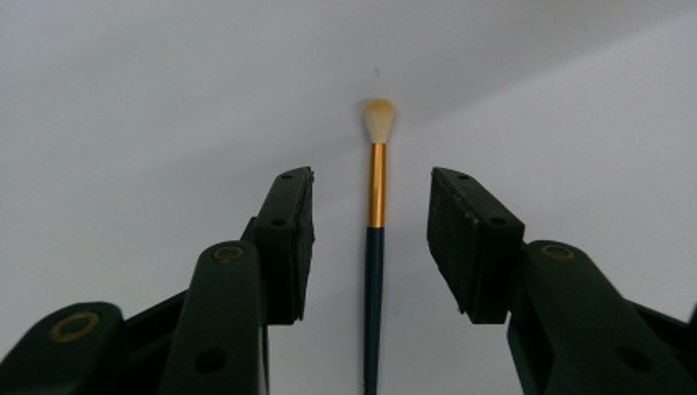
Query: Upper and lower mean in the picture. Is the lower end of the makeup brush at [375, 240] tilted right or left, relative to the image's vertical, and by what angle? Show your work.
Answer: Ends: lower [369, 394]; upper [380, 99]
Result: left by 2 deg
